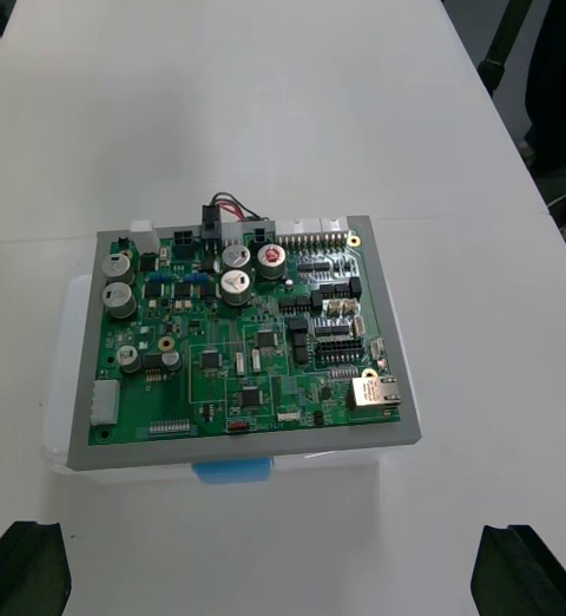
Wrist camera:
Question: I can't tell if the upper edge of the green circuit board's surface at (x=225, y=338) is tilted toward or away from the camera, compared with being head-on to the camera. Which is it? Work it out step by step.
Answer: Normal (right, down, forward): (0.01, -0.49, -0.87)
Result: away

